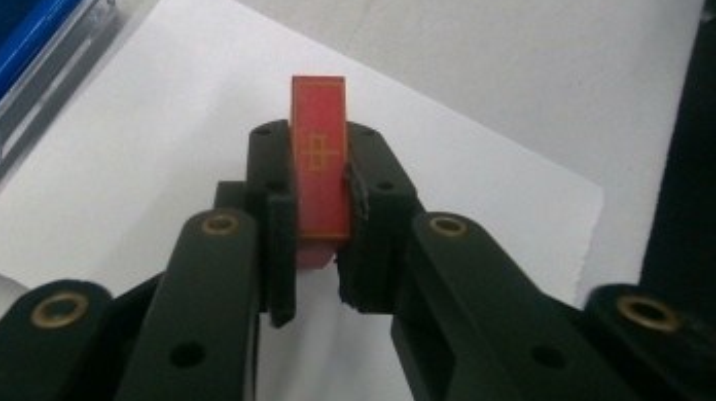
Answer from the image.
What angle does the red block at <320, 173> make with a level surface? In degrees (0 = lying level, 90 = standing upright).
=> 0 degrees
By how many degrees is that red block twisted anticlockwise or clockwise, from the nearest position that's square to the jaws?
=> 0 degrees
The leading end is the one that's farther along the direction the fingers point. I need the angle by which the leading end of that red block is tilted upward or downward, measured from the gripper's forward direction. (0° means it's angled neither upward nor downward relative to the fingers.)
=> up by 57 degrees
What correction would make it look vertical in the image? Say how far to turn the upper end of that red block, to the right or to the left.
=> turn it right by 2 degrees
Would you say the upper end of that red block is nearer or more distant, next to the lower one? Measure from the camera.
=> more distant
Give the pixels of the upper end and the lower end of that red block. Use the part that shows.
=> <317, 76> and <323, 268>
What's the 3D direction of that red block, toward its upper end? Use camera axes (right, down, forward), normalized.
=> (-0.05, -0.96, 0.27)
